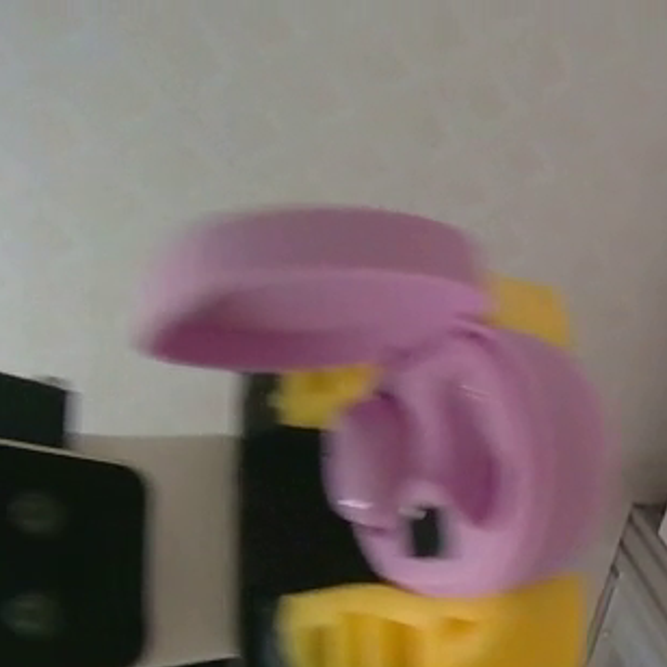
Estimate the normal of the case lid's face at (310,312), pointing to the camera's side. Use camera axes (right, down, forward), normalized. x=0.05, y=0.95, z=-0.30
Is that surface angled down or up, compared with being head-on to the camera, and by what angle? 71 degrees down.
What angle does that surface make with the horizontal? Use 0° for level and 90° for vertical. 80 degrees.
